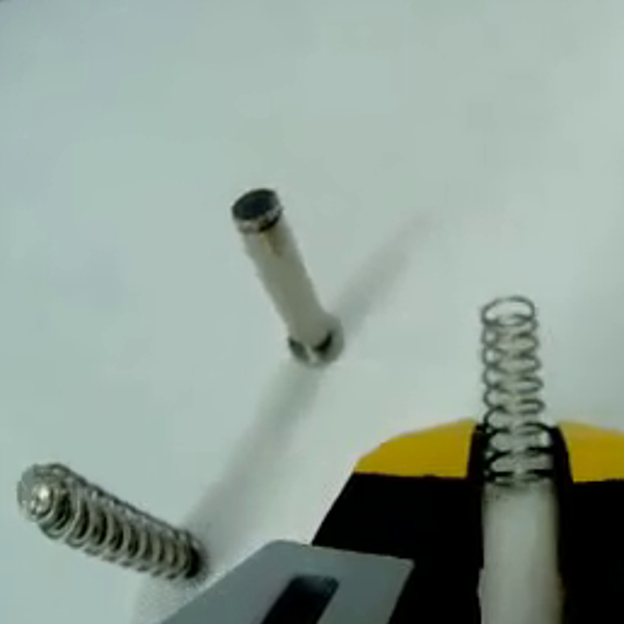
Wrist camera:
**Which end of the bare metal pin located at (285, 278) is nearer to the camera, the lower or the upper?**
the upper end

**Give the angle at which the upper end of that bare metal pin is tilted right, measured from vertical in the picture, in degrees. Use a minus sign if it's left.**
-25

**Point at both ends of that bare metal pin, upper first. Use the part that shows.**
(248, 191) and (326, 362)

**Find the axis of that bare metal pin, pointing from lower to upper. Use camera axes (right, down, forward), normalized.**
(-0.25, -0.54, -0.80)

